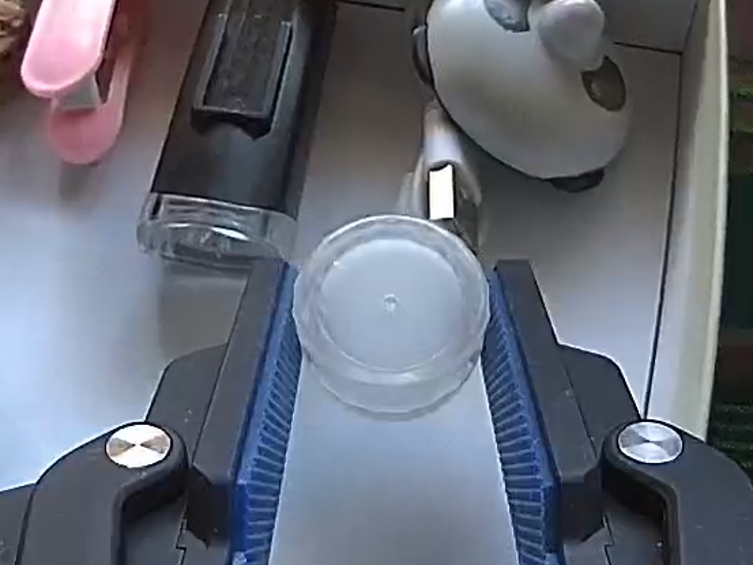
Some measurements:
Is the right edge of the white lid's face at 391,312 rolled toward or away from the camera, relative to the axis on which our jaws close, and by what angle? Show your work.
Normal (right, down, forward): (-0.08, -0.34, -0.94)
Line between the fingertips: (1.00, 0.00, 0.00)
Result: 5° toward.
